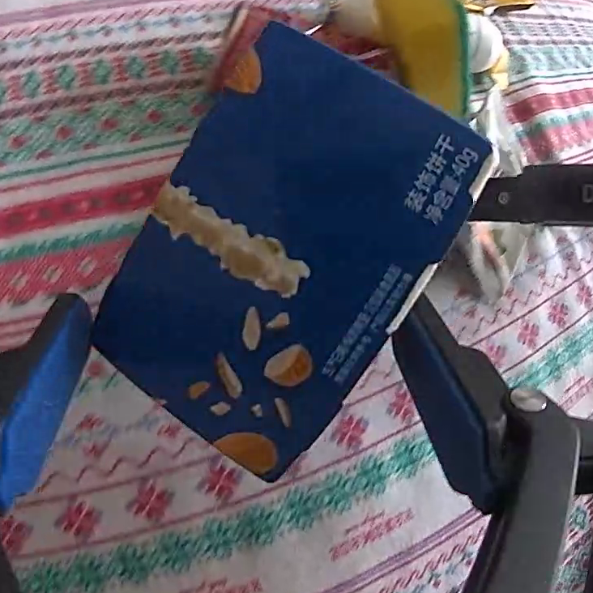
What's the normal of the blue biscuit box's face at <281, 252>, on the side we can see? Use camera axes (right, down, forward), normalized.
x=-0.21, y=0.11, z=-0.97
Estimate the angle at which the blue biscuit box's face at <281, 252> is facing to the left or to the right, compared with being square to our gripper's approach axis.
left by 21 deg
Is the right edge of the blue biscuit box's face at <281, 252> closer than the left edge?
yes
